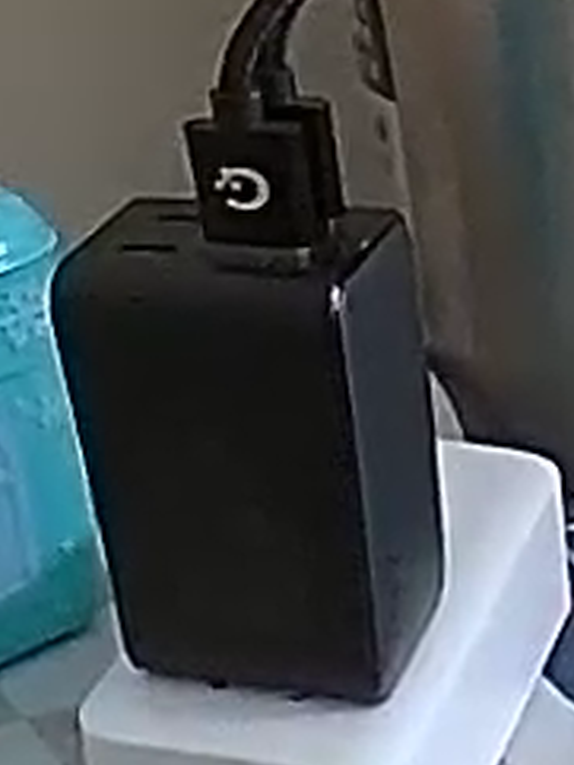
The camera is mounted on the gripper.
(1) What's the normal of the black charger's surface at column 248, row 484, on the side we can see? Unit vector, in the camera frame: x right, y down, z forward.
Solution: (-0.25, 0.41, -0.88)
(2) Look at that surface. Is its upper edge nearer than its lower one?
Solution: Yes.
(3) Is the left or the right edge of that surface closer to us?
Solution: Right.
